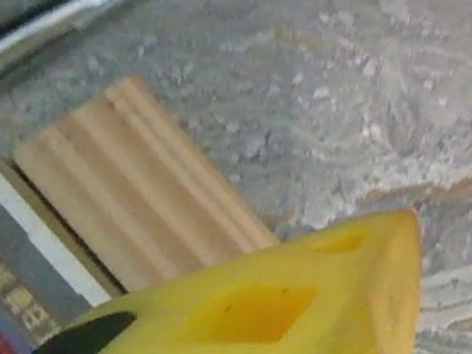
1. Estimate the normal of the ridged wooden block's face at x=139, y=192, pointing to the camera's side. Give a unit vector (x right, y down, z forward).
[0.01, -0.11, -0.99]
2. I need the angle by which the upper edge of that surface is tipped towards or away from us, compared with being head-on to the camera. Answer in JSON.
{"direction": "away", "degrees": 6}
